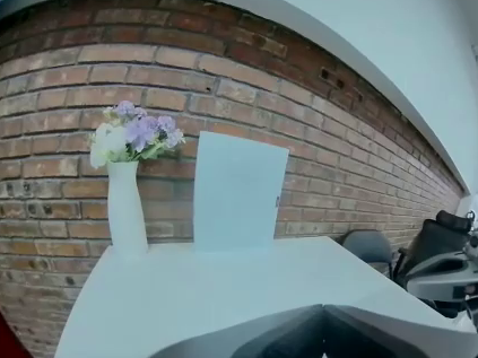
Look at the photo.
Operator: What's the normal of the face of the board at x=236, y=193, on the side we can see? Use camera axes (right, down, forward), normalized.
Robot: x=0.17, y=0.17, z=-0.97
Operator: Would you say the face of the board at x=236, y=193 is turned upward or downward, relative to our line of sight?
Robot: down
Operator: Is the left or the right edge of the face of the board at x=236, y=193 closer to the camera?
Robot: left
